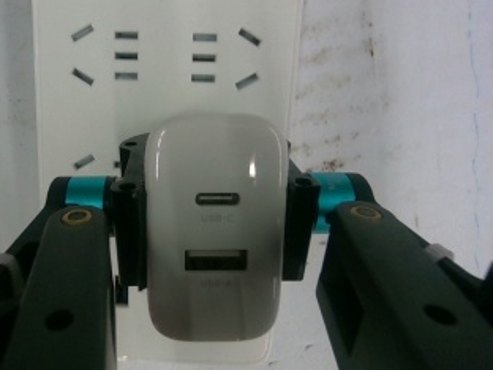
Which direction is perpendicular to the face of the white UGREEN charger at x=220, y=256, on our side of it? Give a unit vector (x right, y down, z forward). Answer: (0.23, 0.21, -0.95)
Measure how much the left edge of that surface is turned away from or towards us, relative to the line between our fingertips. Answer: 1° towards.
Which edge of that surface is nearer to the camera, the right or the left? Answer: Left.
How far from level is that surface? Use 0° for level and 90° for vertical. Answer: 4°.
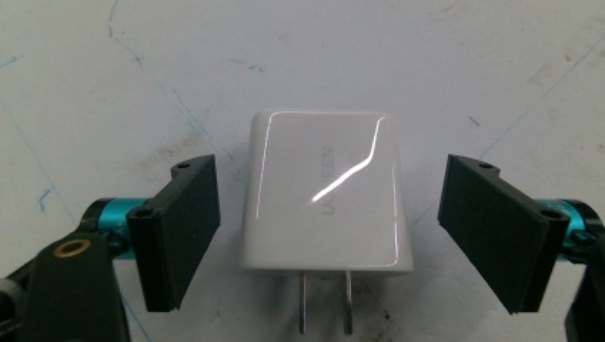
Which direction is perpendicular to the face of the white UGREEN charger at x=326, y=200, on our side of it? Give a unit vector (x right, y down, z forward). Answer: (0.02, -0.36, -0.93)
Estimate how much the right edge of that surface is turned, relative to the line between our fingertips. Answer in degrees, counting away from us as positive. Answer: 1
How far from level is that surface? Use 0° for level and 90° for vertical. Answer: 2°.
